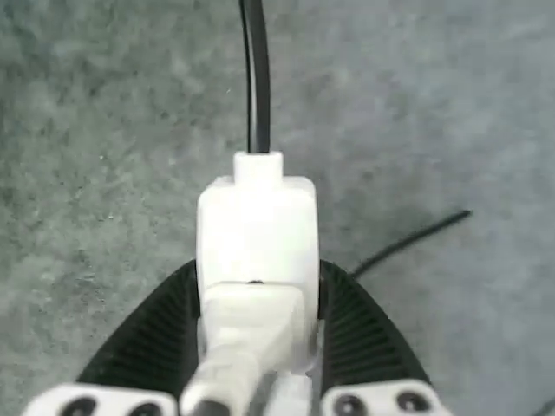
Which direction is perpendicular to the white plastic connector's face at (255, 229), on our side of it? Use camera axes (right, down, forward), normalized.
[0.02, 0.15, -0.99]
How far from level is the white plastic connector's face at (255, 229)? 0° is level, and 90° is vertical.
14°
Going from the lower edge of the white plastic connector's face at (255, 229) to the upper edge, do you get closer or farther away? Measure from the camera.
closer
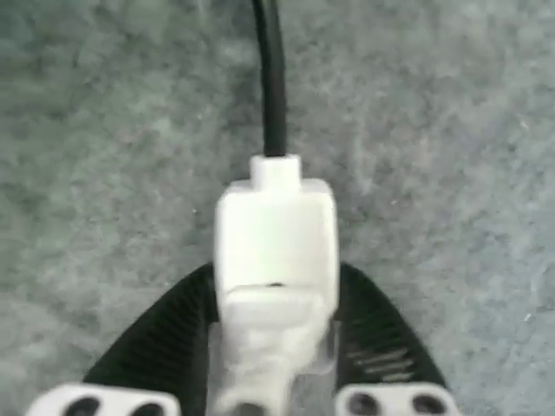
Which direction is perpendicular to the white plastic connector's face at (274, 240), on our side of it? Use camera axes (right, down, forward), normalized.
[-0.05, 0.33, -0.94]
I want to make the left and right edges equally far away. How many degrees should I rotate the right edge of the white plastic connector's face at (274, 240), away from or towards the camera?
turn it away from the camera by 3°
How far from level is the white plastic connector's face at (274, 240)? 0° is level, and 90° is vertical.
10°
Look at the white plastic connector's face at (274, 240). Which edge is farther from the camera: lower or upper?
lower
